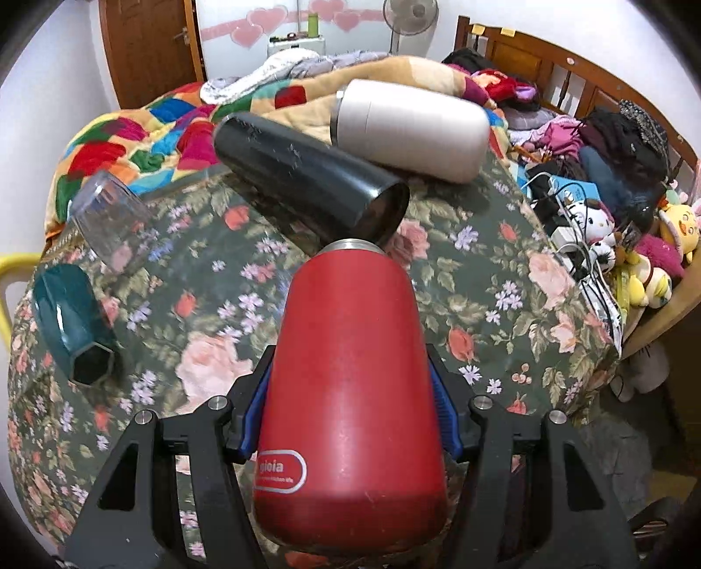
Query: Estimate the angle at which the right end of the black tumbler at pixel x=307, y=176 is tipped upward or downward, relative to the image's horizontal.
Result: 28 degrees downward
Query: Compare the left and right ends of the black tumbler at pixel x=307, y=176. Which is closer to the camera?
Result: the right end
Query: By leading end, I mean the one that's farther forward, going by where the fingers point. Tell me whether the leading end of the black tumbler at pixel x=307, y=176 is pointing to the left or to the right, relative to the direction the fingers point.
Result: to the left
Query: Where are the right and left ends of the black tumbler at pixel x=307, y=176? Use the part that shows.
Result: x=396, y=228 and x=215, y=130
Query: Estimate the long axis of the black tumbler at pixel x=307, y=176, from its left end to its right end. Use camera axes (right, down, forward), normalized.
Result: (0.74, 0.58, -0.34)
